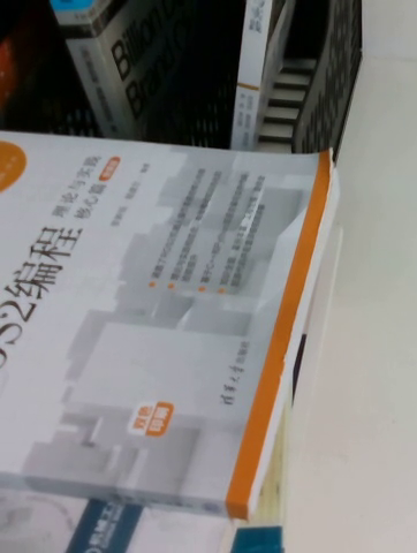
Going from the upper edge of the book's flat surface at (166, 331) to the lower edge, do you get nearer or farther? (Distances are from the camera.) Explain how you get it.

Normal (right, down, forward): [-0.26, -0.66, -0.71]
Result: nearer

